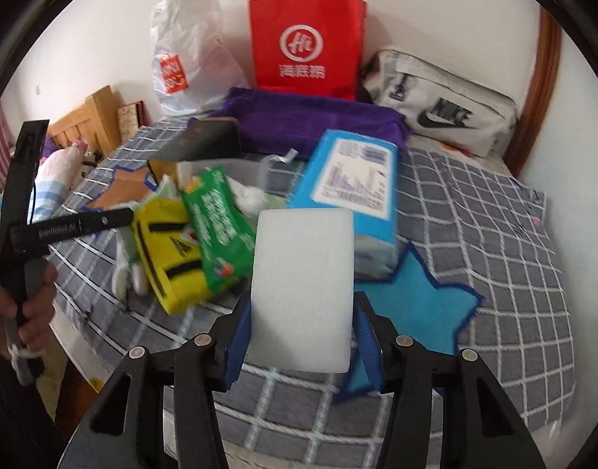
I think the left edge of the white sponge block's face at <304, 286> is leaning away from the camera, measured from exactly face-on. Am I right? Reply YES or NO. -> YES
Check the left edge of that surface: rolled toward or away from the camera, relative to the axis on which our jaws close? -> away
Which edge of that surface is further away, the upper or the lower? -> upper
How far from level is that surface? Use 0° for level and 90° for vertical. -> 19 degrees
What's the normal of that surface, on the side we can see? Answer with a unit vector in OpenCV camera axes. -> [-0.19, -0.38, -0.91]
